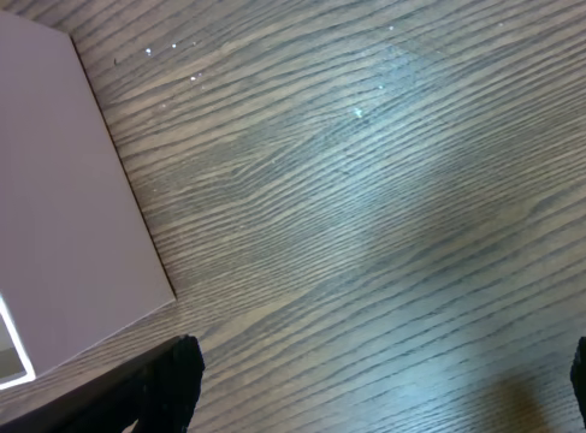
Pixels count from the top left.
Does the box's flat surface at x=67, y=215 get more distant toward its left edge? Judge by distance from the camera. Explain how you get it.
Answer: Normal (right, down, forward): x=0.90, y=-0.31, z=-0.29
Result: no
